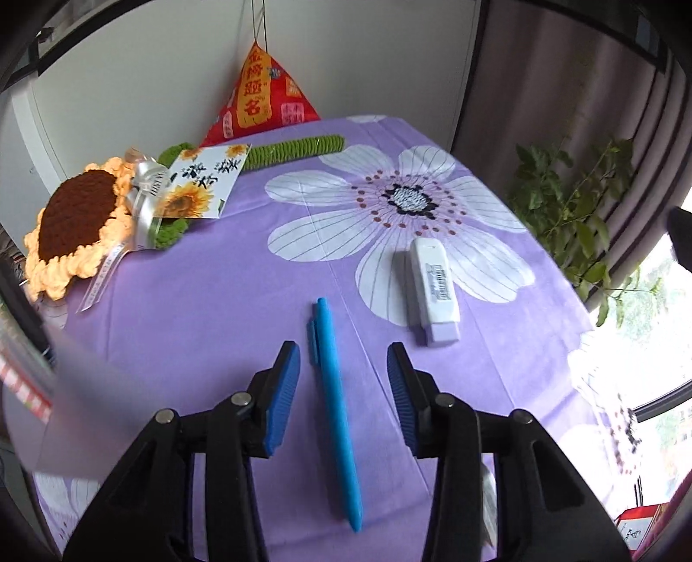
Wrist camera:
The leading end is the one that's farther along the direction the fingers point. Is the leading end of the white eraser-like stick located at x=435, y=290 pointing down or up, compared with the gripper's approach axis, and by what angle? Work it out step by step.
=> Ends: upper x=425, y=236; lower x=442, y=345
Axis, lower to upper (right, down, forward): [-0.01, -0.89, 0.46]
Fingers: [-0.01, -0.26, 0.97]
Result: 48° up
